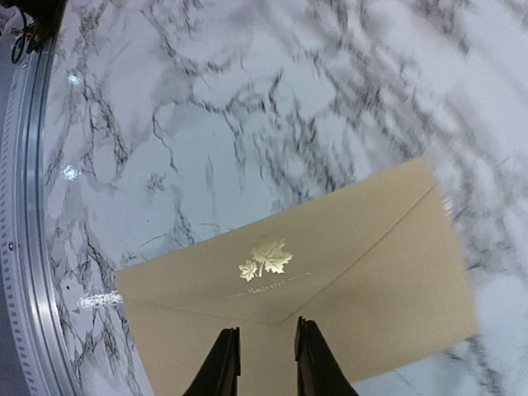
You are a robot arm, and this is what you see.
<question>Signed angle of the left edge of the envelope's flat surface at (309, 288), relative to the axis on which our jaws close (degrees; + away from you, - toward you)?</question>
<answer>16</answer>
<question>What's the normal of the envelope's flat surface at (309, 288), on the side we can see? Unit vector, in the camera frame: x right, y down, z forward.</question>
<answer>[-0.25, -0.15, -0.96]</answer>
